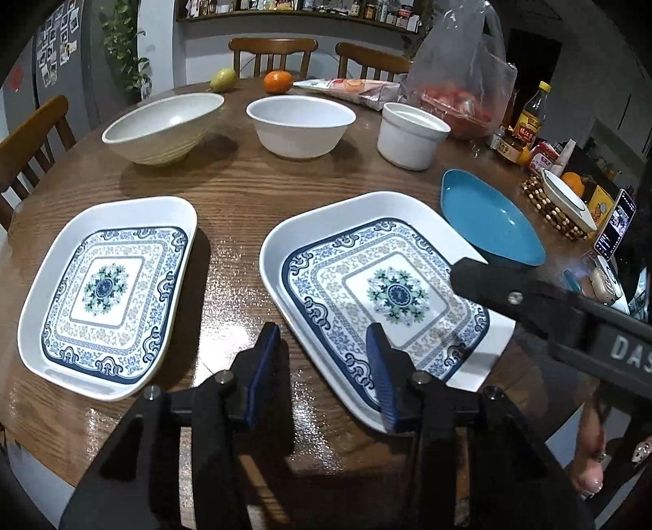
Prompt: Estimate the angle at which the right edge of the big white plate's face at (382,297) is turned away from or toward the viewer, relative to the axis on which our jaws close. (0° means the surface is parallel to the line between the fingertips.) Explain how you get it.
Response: Normal (right, down, forward): x=0.13, y=-0.59, z=-0.79
Line between the fingertips: x=1.00, y=0.01, z=0.01
Result: Away by 7 degrees.

